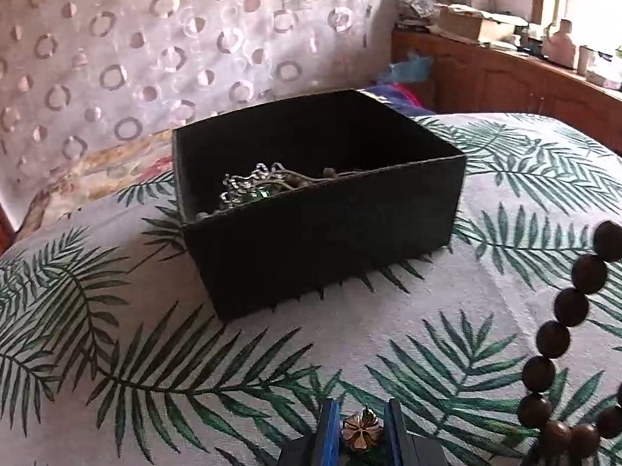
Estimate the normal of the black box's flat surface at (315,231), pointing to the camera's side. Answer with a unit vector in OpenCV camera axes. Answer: (0.35, 0.55, -0.76)
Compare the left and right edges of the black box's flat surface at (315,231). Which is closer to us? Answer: Left.
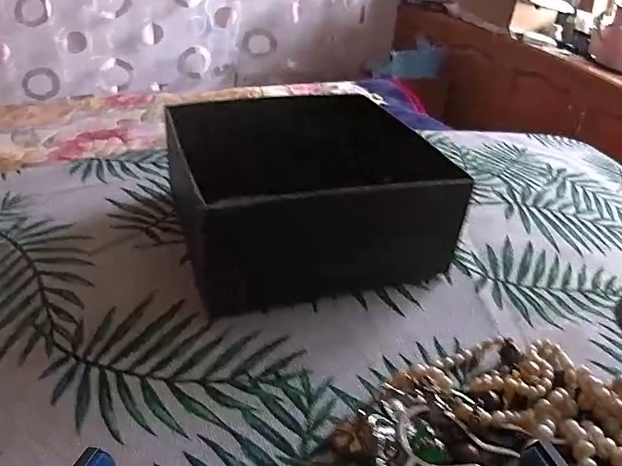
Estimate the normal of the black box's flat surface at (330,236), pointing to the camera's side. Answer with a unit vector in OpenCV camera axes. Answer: (0.35, 0.54, -0.76)
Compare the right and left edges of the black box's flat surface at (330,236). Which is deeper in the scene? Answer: Right.
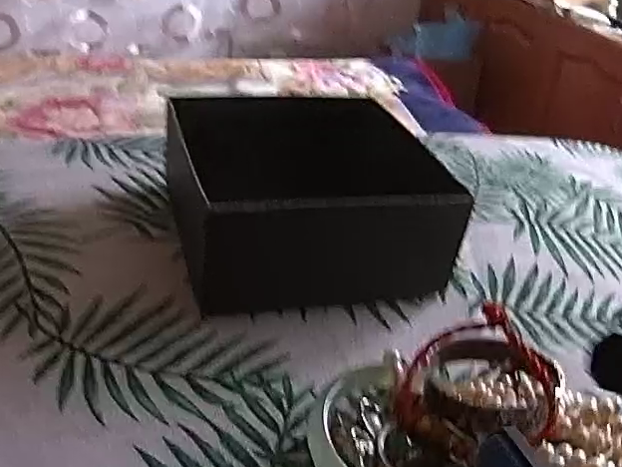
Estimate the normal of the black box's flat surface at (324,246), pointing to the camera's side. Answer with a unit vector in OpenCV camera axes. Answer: (0.31, 0.56, -0.77)
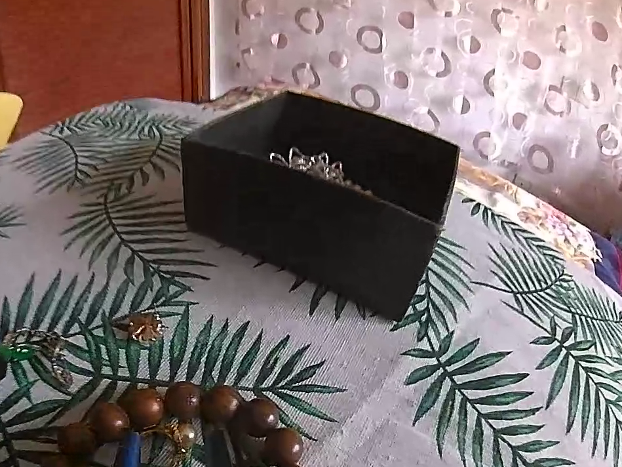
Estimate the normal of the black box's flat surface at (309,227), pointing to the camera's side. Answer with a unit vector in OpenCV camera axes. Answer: (-0.40, 0.47, -0.79)
